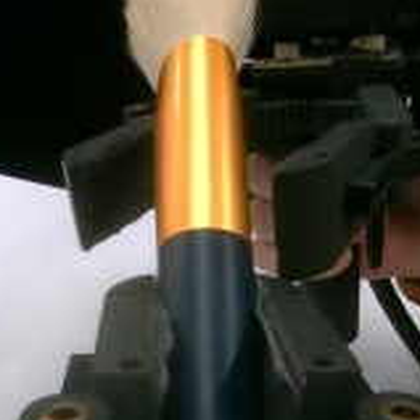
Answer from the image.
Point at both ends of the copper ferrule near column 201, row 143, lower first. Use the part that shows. column 203, row 241 and column 198, row 38
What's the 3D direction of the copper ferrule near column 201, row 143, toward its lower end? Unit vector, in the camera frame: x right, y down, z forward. (0.03, 0.85, -0.53)
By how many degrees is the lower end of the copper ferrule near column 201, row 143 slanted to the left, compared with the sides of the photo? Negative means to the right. -1
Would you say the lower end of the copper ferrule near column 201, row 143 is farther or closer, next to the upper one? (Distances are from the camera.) closer
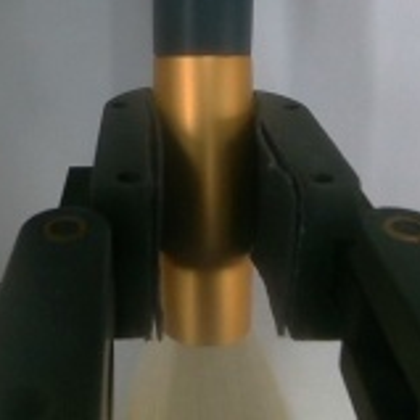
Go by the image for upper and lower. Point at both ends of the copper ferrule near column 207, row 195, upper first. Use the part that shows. column 209, row 56 and column 205, row 344
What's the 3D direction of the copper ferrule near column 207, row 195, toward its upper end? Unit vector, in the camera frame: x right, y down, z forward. (0.02, -0.98, -0.22)
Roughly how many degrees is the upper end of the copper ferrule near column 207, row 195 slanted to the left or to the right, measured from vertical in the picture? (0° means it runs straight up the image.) right by 1 deg
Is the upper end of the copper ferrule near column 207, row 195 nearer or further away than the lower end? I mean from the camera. nearer
